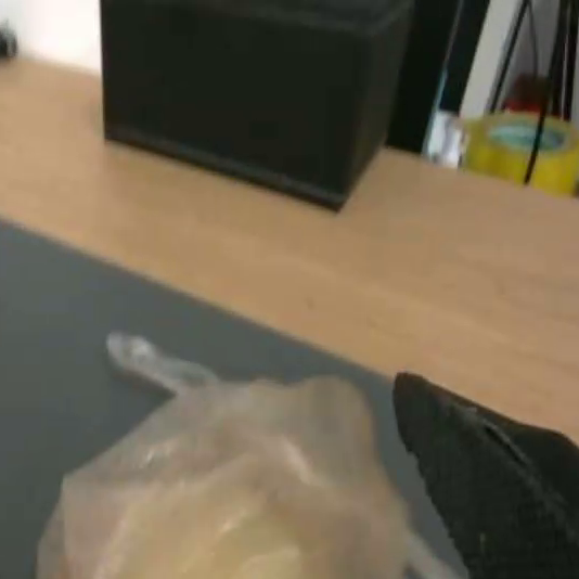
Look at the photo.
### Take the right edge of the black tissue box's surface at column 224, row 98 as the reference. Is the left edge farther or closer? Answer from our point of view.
farther

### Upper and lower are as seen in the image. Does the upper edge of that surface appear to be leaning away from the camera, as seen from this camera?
no

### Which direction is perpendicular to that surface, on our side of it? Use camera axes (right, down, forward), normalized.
[-0.36, 0.42, -0.83]

